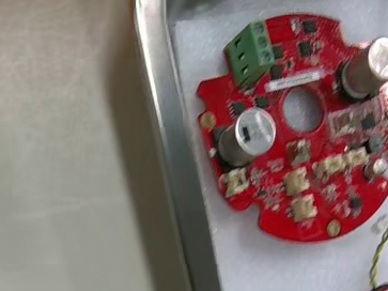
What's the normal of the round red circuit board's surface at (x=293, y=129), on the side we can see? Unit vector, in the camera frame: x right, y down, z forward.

x=0.30, y=-0.29, z=-0.91

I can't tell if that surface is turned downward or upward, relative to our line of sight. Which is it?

up

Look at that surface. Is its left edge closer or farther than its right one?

closer

